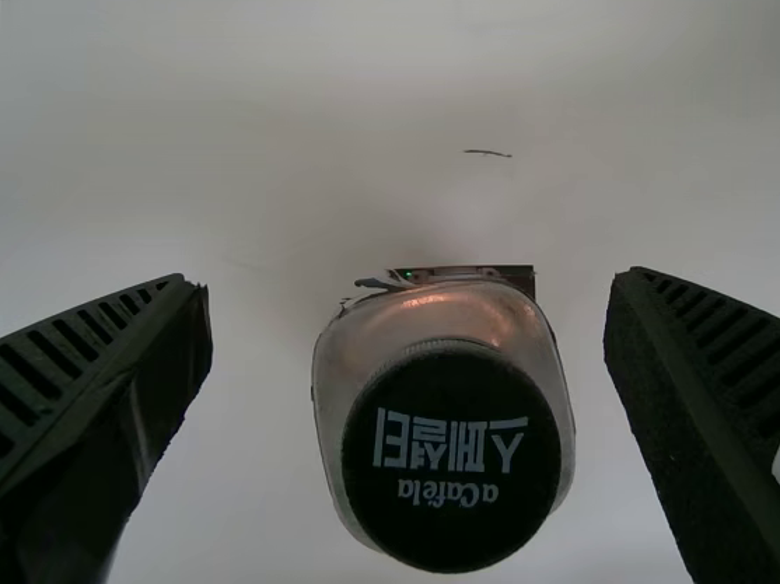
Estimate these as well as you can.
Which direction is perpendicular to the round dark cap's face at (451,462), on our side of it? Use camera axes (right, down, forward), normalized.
[-0.10, -0.05, -0.99]
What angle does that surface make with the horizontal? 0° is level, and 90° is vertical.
1°
